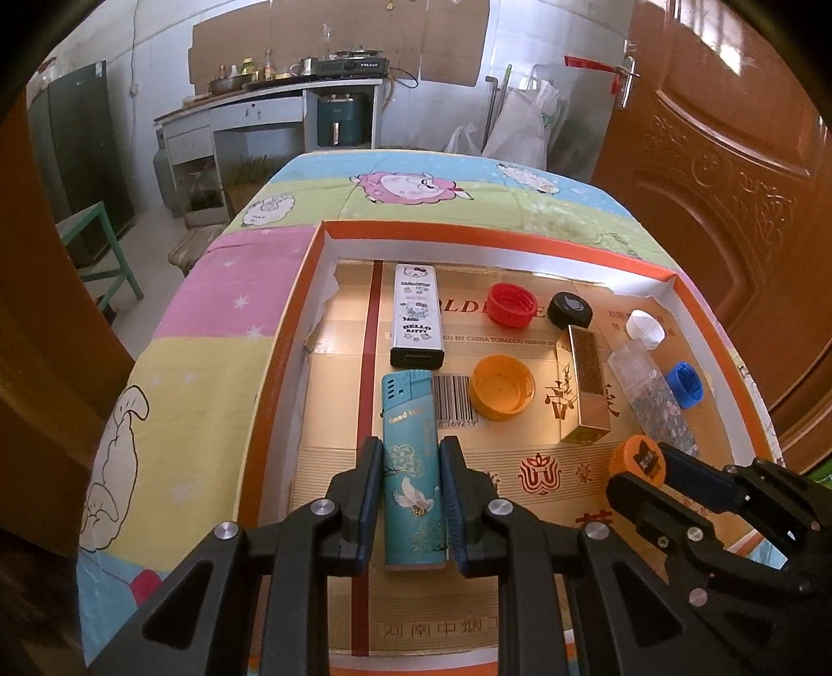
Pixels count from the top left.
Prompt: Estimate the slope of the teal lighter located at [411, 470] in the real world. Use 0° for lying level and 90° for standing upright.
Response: 3 degrees

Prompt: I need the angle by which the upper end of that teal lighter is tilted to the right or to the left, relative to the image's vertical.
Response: left by 4 degrees

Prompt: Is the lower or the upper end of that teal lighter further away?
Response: upper

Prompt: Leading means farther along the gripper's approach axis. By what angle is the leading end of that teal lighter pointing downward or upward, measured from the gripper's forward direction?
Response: up by 40 degrees

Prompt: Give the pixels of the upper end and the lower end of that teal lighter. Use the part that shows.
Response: [405, 369] and [417, 570]

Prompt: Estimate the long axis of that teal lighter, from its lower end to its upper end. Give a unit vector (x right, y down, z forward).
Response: [-0.07, -0.77, 0.64]

